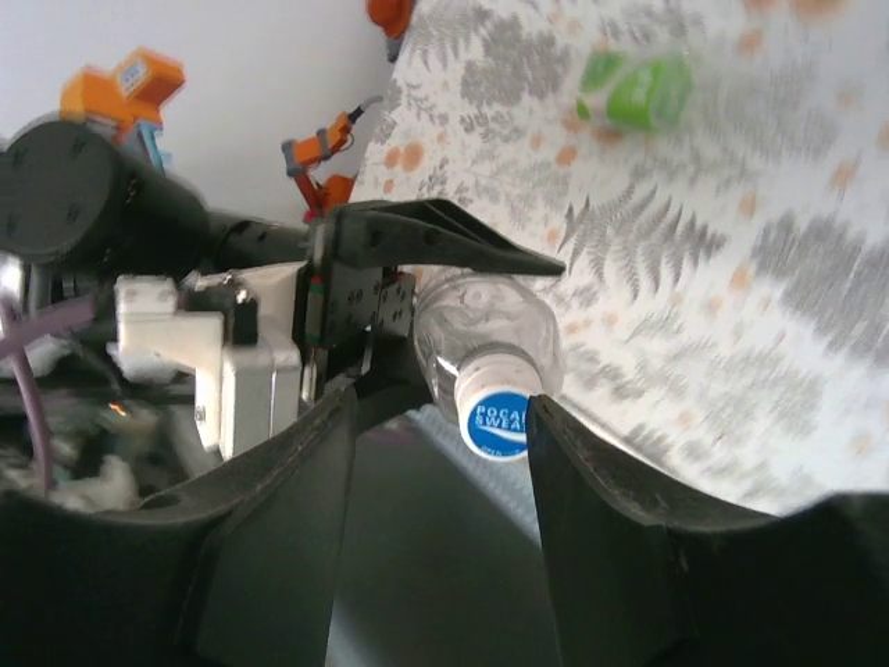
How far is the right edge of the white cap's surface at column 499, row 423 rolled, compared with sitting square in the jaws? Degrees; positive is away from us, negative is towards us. -3
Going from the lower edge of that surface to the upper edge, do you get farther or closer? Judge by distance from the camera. closer
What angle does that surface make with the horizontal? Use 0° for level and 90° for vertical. 45 degrees
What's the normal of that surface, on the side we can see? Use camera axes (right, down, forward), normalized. (-0.06, 0.29, -0.96)
